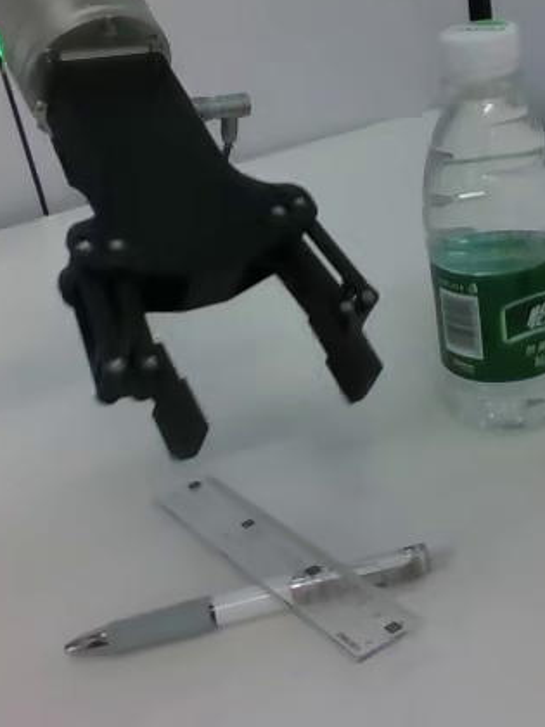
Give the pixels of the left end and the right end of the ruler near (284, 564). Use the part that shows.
(172, 481) and (400, 651)
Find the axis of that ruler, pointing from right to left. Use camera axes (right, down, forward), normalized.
(-0.56, -0.28, 0.78)
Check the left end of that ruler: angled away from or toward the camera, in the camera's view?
Away
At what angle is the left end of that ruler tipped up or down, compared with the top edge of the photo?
37 deg up
